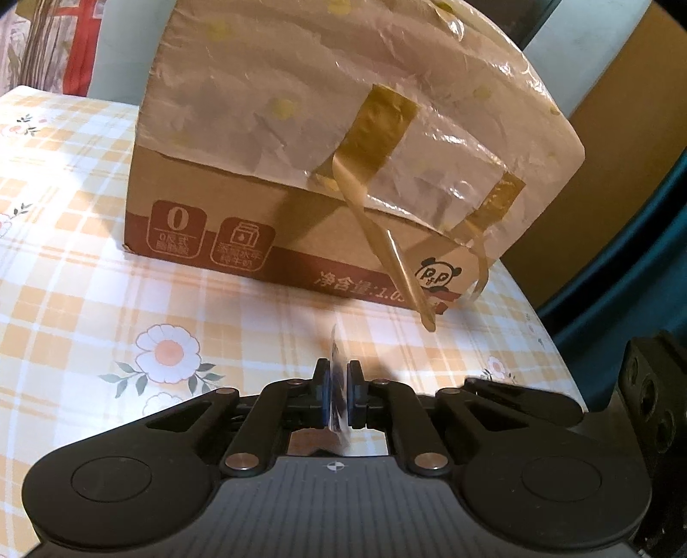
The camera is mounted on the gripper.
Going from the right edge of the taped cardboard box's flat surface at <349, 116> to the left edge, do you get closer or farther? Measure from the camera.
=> closer
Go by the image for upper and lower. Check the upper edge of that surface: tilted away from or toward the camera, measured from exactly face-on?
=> toward the camera
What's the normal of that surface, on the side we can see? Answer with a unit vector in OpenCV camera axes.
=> (0.19, 0.75, -0.63)
